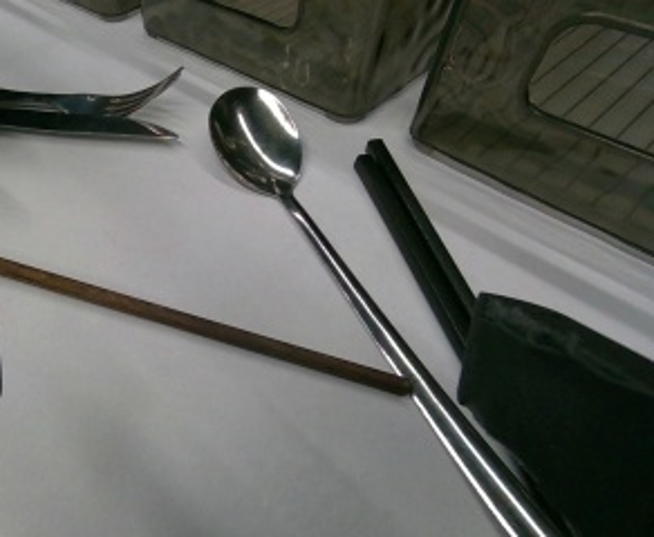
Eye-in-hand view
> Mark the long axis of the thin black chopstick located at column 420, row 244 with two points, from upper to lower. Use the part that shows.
column 365, row 144 and column 477, row 350
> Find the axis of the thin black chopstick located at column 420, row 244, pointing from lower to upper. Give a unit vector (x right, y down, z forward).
[-0.27, -0.77, 0.58]
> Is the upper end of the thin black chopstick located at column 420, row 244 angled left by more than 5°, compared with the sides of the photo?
yes
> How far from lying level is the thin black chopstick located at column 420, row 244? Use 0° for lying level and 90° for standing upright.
1°
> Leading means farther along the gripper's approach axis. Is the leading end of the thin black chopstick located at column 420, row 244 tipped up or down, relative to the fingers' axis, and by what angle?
up by 33°
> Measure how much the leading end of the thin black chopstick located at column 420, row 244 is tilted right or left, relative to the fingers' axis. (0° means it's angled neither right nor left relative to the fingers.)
left by 6°
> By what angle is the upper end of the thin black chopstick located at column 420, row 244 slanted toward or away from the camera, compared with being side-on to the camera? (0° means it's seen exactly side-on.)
away by 36°
